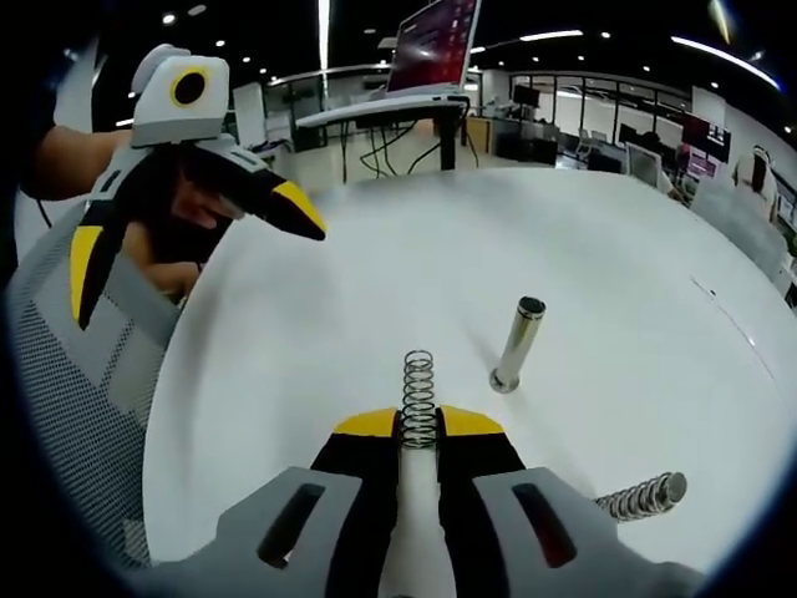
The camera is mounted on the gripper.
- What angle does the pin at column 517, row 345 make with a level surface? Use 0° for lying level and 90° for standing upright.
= 88 deg
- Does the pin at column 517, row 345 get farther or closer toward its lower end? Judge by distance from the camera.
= farther
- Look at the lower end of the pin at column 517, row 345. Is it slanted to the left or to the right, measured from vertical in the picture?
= left
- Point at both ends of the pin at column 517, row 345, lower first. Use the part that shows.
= column 498, row 392 and column 534, row 297
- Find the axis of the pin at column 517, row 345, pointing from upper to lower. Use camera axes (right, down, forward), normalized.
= [0.09, 0.74, 0.67]
